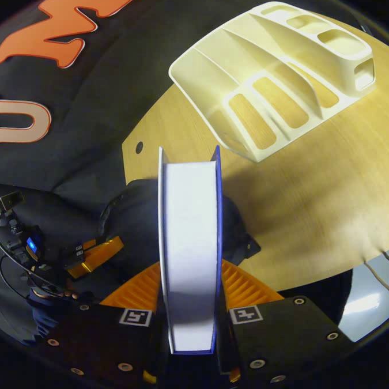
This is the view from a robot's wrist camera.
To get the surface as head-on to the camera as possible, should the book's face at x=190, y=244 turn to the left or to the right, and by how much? 0°
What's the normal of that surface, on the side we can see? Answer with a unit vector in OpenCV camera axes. (0.03, -0.09, -1.00)
